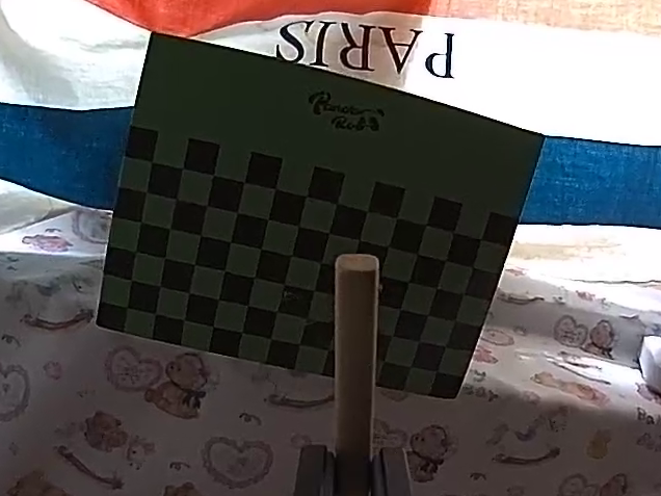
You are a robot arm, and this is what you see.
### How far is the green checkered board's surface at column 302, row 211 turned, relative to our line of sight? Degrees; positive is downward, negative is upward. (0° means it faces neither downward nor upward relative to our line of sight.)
12

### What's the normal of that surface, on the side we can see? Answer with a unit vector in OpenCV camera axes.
x=0.07, y=0.27, z=-0.96

